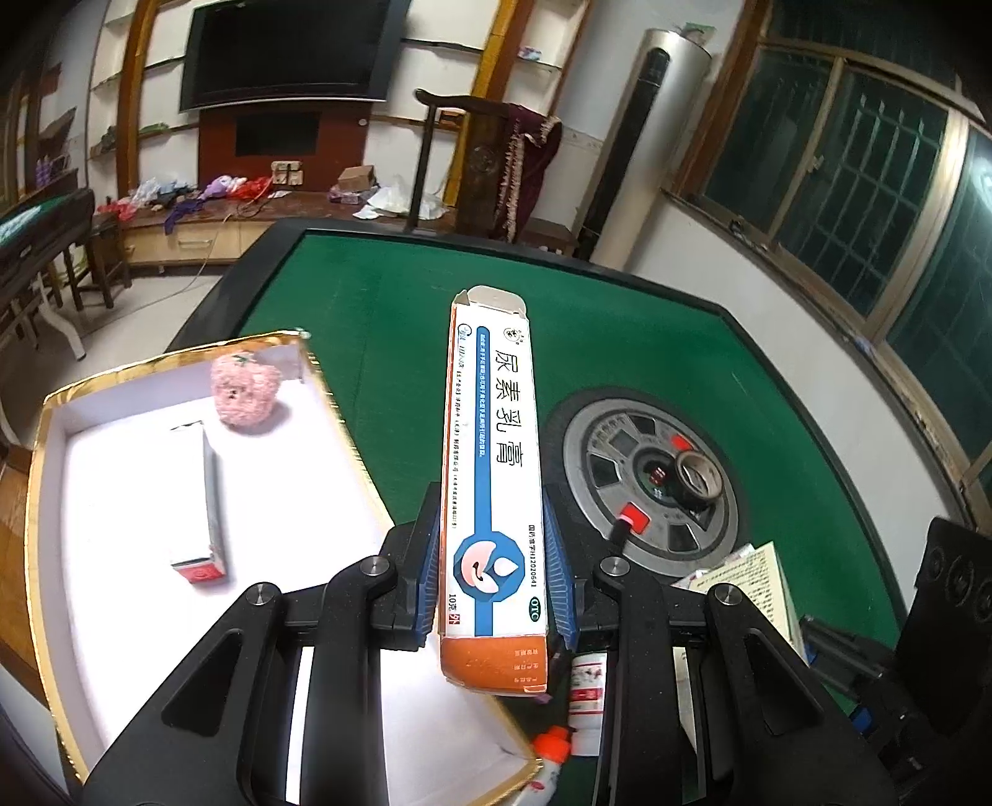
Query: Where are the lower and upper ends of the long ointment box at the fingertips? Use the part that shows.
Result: (x=494, y=694) and (x=491, y=285)
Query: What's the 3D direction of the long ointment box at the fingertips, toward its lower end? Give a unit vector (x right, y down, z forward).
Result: x=0.01, y=0.87, z=-0.50
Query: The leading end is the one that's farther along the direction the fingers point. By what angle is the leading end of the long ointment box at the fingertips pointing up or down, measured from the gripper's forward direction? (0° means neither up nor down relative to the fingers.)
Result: up by 45°
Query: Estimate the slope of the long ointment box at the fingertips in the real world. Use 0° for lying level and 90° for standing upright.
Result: 15°
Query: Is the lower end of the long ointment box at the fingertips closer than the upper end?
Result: yes
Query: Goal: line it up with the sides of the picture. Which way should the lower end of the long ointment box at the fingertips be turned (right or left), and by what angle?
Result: 0°
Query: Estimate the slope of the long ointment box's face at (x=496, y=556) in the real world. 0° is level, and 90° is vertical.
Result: 14°
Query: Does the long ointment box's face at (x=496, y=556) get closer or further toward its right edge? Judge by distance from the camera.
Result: further
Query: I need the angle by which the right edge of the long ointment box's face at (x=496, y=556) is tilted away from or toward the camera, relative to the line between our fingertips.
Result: away by 10°
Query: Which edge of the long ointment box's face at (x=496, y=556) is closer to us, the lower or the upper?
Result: lower
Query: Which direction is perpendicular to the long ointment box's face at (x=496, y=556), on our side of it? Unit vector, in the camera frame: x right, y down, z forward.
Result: x=0.19, y=-0.52, z=-0.84
